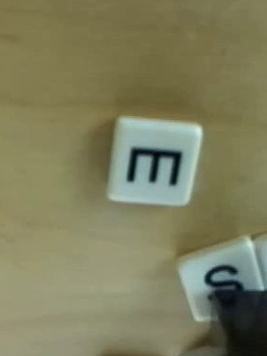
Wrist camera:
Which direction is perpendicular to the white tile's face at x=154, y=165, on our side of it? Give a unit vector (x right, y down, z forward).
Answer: [0.09, 0.43, -0.90]
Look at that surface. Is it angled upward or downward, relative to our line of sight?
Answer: down
